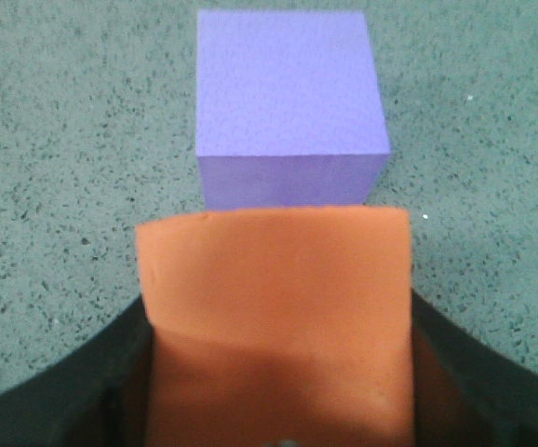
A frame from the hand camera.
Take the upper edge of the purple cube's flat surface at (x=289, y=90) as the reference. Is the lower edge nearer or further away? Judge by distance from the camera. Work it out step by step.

Normal (right, down, forward): (0.03, -0.41, -0.91)
Result: Nearer.

